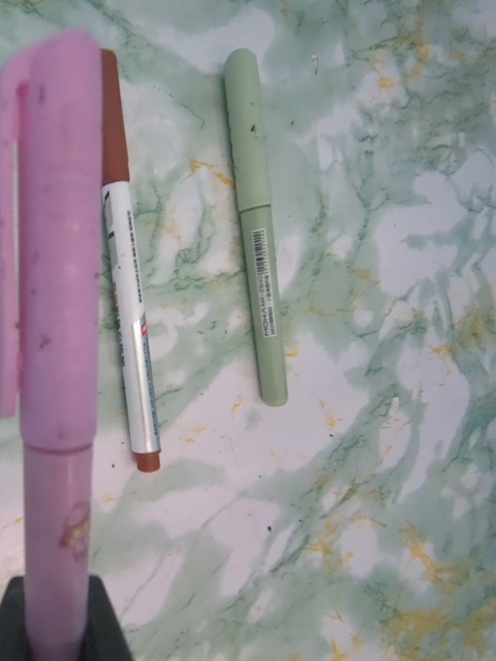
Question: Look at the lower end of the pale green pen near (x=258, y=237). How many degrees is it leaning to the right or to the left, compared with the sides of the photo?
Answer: 5 deg to the right.

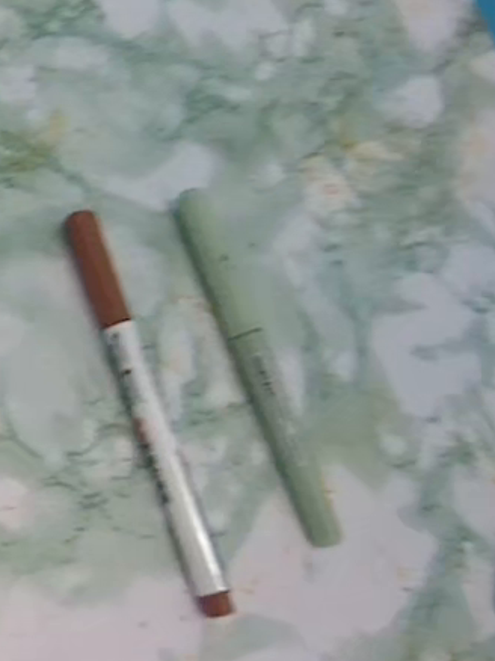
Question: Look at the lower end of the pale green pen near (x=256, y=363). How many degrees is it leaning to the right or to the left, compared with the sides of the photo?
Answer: 21 deg to the right.

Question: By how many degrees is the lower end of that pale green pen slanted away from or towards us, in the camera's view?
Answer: 2 deg towards us.

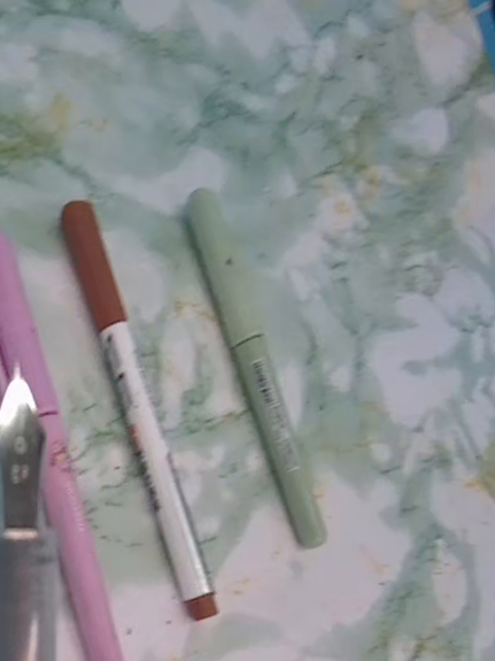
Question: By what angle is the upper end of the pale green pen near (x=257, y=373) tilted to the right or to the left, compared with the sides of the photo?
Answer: 18 deg to the left.

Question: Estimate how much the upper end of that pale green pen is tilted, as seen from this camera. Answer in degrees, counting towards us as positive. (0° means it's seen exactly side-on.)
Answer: -8

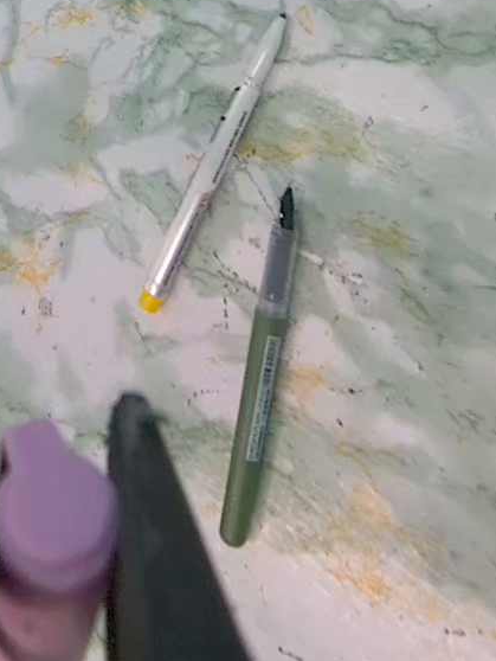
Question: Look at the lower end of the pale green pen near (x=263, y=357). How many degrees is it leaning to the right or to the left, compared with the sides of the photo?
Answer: 9 deg to the left.

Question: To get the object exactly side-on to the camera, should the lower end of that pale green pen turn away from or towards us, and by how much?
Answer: Turn it 12 deg towards us.

